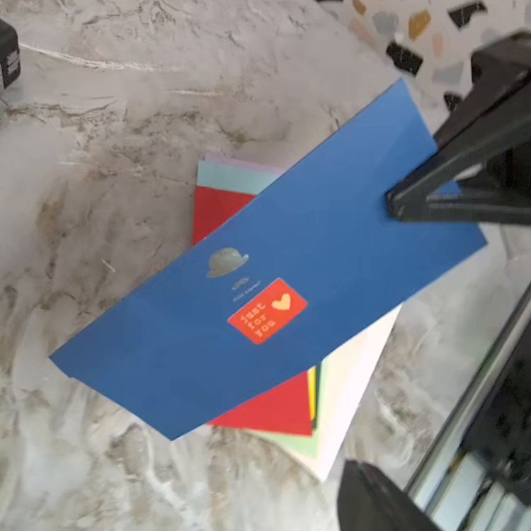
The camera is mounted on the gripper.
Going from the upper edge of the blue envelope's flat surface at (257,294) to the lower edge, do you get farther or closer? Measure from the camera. farther
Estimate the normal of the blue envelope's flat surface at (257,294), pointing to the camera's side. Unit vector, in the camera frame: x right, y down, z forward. x=0.22, y=0.60, z=-0.77
